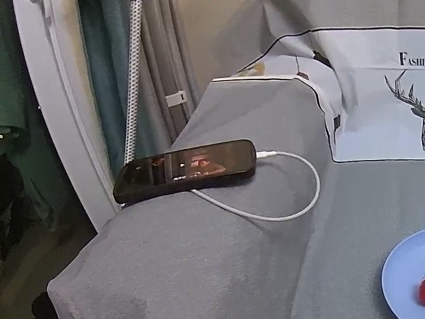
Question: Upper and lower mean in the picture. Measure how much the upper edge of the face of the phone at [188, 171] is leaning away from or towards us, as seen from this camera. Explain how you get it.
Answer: Normal (right, down, forward): [-0.18, -0.85, -0.49]
Result: away from us by 59°

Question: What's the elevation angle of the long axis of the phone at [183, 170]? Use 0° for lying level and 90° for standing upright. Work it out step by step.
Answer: Ends: right [256, 156]; left [112, 188]
Axis, left to right (right, down, forward): [0.98, -0.17, -0.08]
Up: [-0.30, -0.86, -0.42]
Result: 7°

